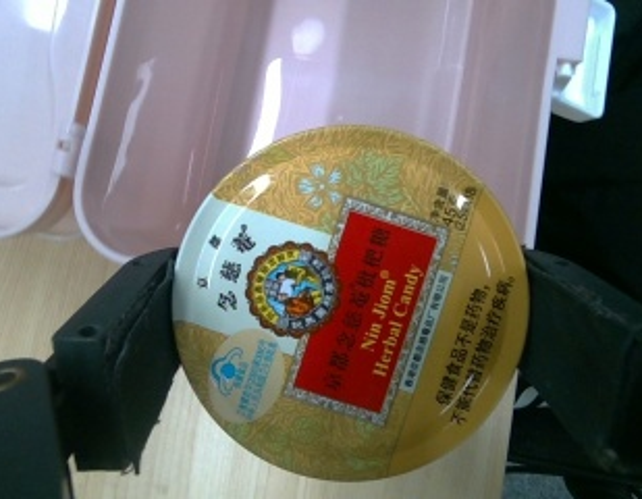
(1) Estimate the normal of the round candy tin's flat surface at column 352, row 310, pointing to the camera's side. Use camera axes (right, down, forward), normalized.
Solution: (0.02, 0.08, -1.00)
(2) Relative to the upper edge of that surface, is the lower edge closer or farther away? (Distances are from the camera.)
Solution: Farther away.
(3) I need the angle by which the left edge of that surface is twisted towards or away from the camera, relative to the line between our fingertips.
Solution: 2° away from the camera.
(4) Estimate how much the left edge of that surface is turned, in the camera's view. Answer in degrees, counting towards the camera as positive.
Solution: 5
